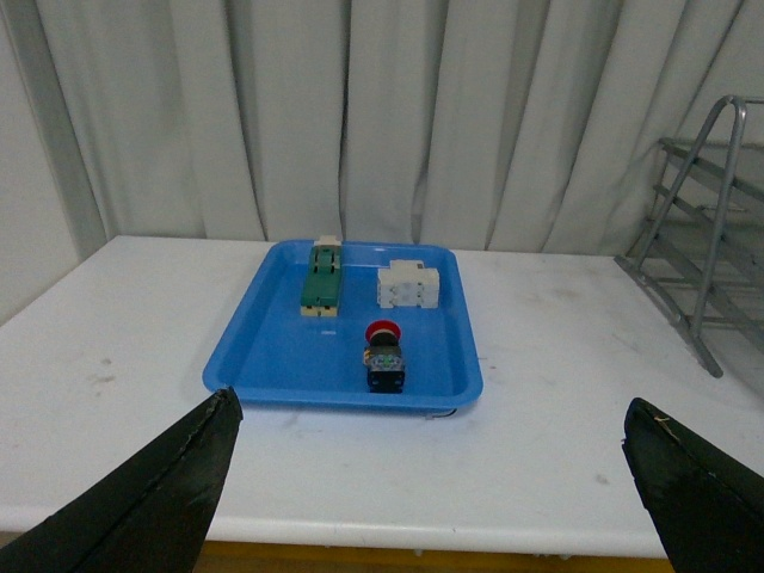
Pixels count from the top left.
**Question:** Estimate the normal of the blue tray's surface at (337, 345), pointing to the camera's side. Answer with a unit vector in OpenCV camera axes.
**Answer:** (0.03, -0.86, -0.51)

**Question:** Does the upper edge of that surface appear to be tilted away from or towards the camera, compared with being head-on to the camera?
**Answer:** away

